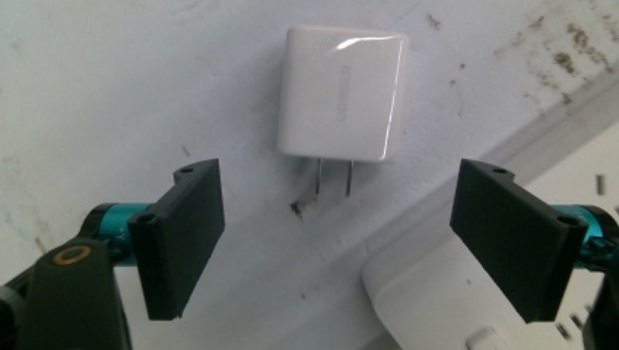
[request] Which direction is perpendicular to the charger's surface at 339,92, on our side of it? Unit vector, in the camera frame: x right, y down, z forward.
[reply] (-0.04, 0.10, -0.99)
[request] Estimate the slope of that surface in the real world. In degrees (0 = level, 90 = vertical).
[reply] 2°.
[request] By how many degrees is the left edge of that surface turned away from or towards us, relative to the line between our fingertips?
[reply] 2° away.
